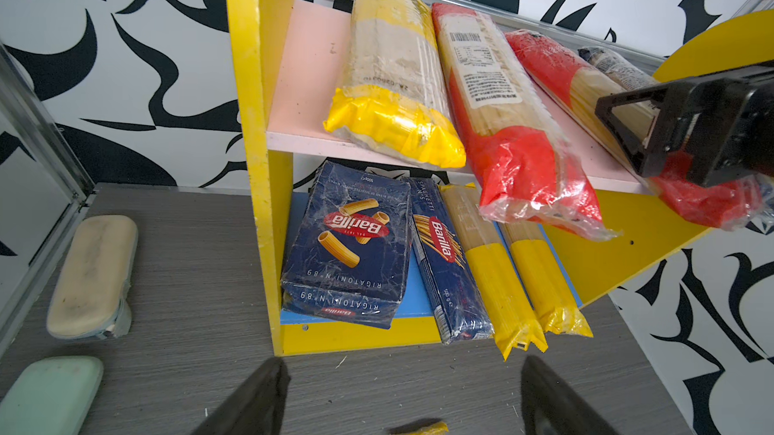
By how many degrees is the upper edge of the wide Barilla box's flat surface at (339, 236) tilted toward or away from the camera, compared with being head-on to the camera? 36° away.
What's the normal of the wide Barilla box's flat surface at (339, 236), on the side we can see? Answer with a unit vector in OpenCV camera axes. [0.18, -0.64, -0.75]
